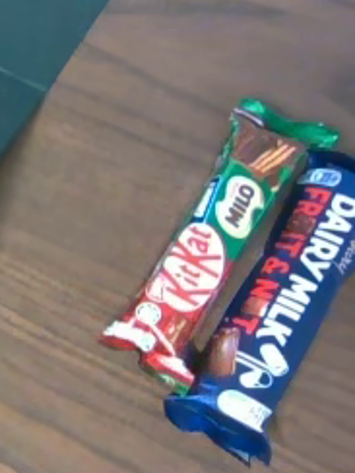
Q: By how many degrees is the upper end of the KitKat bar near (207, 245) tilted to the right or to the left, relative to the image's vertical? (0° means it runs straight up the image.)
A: 30° to the right
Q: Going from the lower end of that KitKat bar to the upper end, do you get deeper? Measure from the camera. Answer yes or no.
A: yes
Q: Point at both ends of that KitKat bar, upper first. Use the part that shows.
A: (285, 108) and (135, 369)
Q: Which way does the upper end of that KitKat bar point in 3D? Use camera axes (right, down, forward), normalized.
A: [0.42, -0.85, 0.31]
